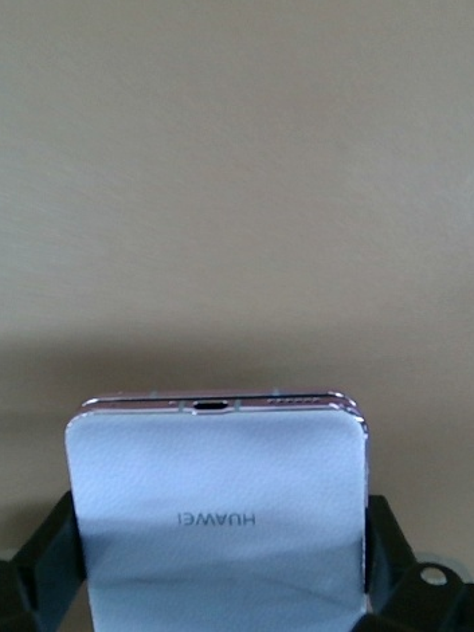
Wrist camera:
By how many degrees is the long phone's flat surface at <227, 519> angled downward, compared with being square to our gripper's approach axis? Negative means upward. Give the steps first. Normal (right, down, forward): (-0.07, 0.20, -0.98)
Fingers: (0.04, -0.09, 1.00)
Result: 7
